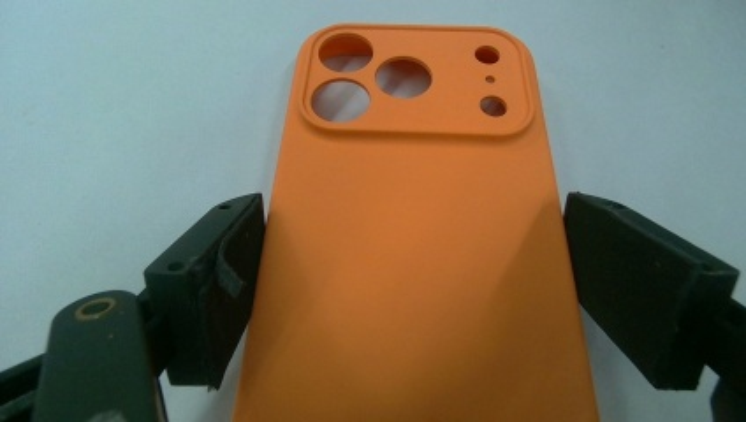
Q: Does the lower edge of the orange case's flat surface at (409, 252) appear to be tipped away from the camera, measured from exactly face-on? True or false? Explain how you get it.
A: Normal (right, down, forward): [-0.03, -0.40, -0.92]
Result: false
